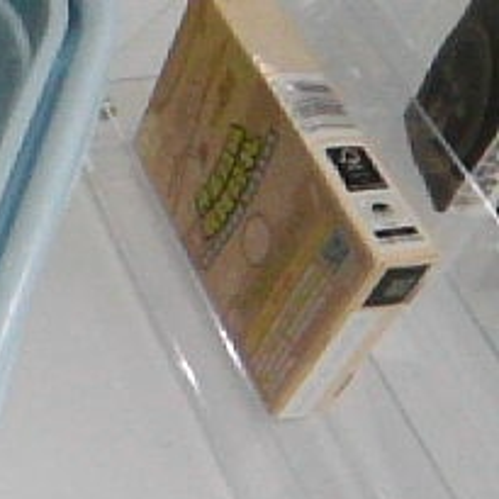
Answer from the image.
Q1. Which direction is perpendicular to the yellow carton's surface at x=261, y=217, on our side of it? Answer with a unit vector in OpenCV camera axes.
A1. [-0.85, 0.06, -0.53]

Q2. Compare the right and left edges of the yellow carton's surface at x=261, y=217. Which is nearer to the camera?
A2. The right edge.

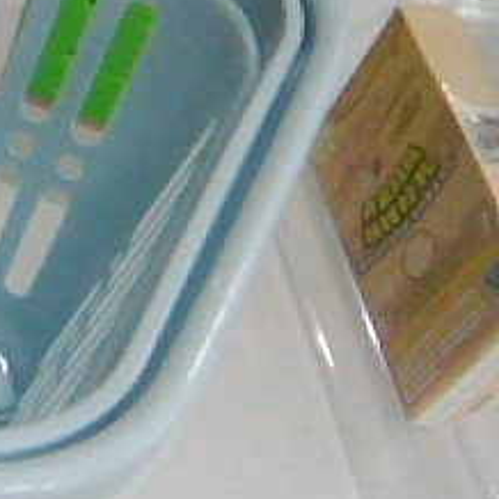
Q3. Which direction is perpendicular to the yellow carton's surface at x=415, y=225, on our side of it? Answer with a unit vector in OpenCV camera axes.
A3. [-0.88, -0.08, -0.47]

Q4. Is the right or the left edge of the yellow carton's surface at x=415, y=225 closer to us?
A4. The right edge.

